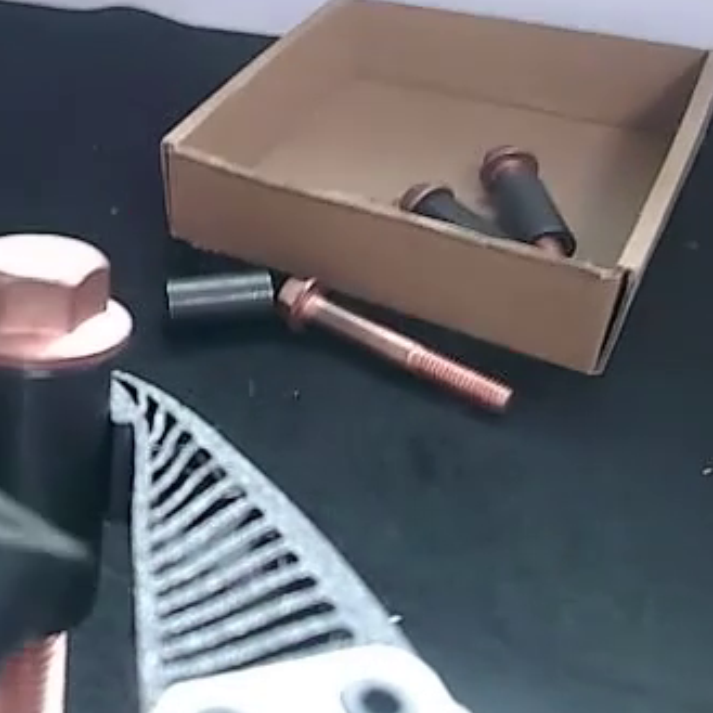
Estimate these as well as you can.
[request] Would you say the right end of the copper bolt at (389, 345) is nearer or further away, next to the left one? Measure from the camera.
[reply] Nearer
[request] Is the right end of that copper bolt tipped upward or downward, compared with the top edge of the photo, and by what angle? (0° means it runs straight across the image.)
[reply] 26° down
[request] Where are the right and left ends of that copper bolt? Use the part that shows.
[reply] (508, 403) and (280, 291)
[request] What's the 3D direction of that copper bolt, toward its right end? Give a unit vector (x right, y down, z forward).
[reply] [0.86, 0.44, -0.26]
